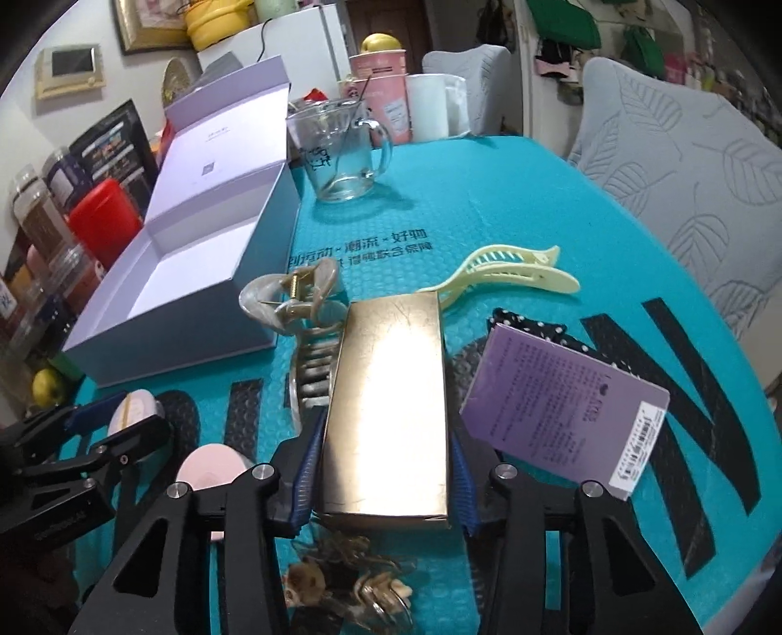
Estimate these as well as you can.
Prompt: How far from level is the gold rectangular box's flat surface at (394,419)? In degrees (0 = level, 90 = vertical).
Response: 3°

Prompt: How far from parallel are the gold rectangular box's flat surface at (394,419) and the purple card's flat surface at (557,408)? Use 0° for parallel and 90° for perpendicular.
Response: 32°

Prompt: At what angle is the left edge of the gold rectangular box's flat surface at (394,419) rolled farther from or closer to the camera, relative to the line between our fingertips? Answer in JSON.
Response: {"direction": "farther", "degrees": 13}

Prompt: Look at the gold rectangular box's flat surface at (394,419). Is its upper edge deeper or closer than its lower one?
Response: deeper

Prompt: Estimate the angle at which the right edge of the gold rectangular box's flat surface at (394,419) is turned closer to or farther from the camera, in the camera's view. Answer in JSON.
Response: {"direction": "closer", "degrees": 12}

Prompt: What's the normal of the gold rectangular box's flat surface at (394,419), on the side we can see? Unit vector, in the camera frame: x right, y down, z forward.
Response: (-0.20, -0.66, -0.72)

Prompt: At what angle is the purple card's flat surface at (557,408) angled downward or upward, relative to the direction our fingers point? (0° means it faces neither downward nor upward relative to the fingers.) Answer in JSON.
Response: {"direction": "up", "degrees": 23}

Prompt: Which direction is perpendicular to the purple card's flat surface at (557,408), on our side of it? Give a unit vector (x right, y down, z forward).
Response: (-0.42, -0.18, -0.89)

